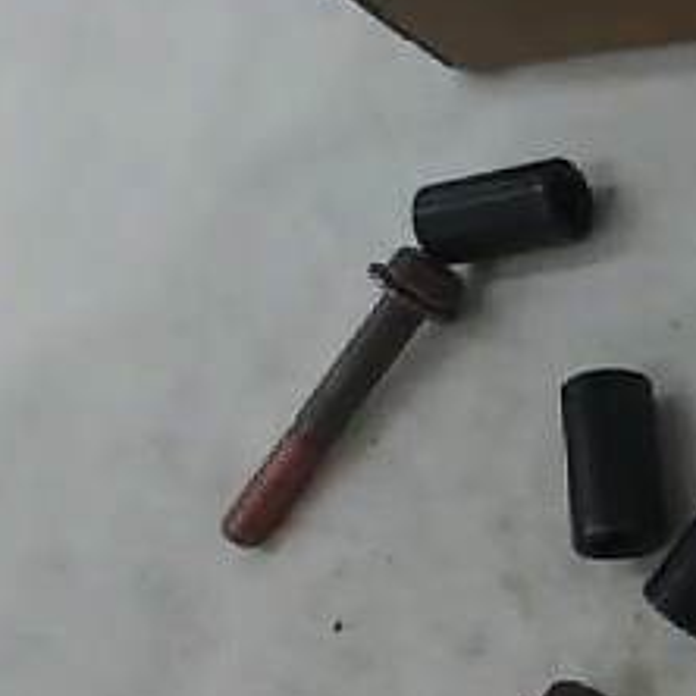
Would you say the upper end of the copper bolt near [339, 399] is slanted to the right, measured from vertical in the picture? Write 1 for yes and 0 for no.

1

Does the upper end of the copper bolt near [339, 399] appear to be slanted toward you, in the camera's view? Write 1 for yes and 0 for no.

1

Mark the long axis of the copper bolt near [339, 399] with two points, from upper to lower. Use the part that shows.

[436, 261] and [238, 543]

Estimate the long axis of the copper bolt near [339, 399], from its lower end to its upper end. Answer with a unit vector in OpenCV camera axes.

x=0.54, y=-0.82, z=-0.19

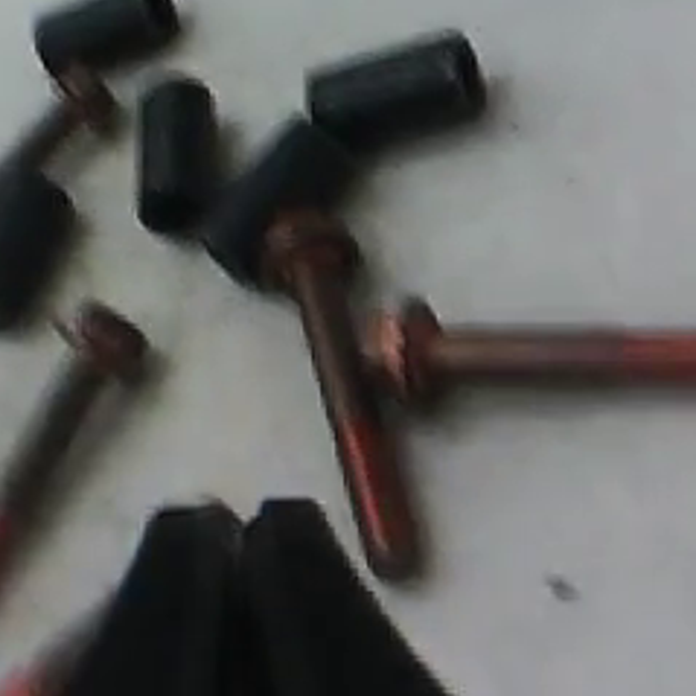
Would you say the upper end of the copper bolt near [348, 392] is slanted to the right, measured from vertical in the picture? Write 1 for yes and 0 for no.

0

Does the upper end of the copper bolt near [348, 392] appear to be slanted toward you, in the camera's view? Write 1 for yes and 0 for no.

0

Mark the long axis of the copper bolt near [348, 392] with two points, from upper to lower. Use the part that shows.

[297, 211] and [402, 579]

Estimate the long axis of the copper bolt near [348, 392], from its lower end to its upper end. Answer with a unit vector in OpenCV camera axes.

x=-0.22, y=-0.74, z=0.64

